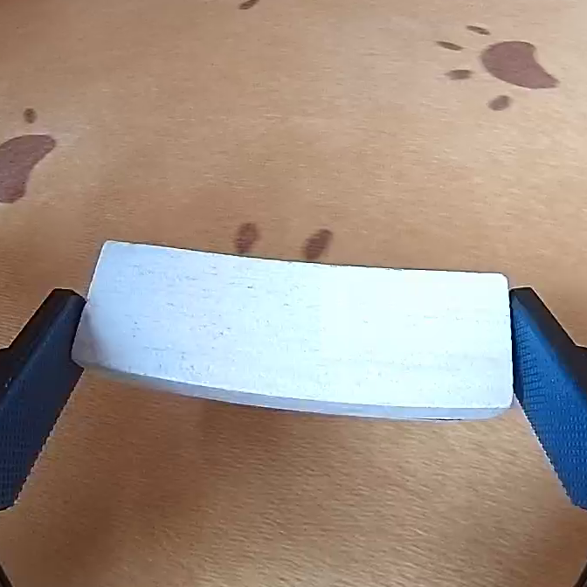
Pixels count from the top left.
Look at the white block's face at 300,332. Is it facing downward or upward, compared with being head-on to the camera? upward
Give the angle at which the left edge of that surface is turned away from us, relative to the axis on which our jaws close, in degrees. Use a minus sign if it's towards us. 1
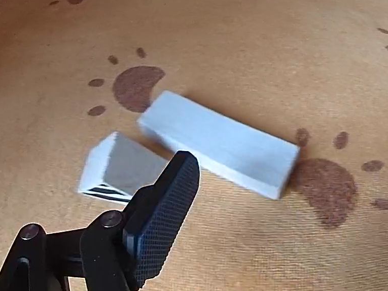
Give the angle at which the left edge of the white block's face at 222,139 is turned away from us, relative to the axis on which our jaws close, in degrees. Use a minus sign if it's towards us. -8
